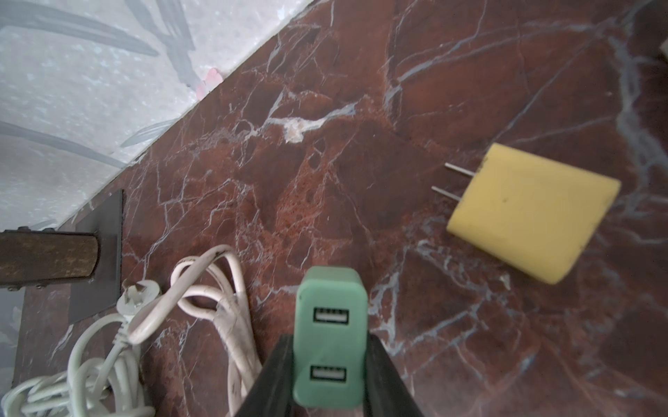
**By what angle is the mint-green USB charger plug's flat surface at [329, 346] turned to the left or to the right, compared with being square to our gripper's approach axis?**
Left by 3 deg

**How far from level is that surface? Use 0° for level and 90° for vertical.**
26 deg

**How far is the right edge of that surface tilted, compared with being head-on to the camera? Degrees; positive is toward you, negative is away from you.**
2

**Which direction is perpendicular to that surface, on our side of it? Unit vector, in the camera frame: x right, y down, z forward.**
(-0.01, -0.09, -1.00)

